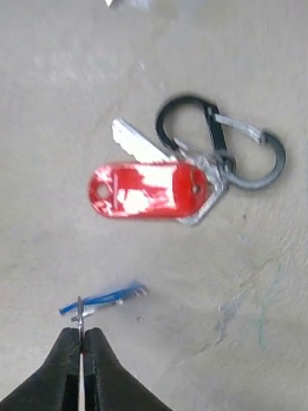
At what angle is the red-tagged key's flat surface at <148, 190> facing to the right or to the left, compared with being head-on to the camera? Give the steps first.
Normal (right, down, forward): (-0.30, -0.04, -0.95)
Result: 18° to the left
